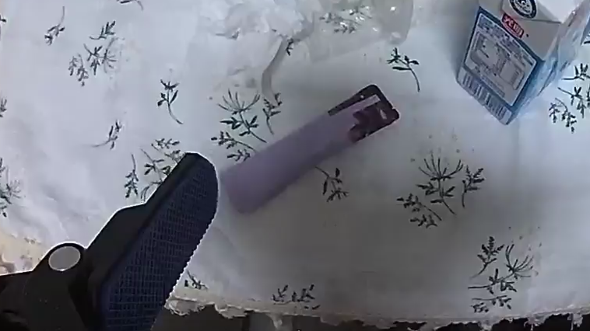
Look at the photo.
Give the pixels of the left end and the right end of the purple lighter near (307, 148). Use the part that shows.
(228, 198) and (386, 96)
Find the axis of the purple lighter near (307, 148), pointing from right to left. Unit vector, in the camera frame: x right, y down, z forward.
[-0.84, 0.55, -0.01]
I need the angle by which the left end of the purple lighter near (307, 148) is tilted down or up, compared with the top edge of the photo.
33° down
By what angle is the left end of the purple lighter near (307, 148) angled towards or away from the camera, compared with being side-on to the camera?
3° towards the camera
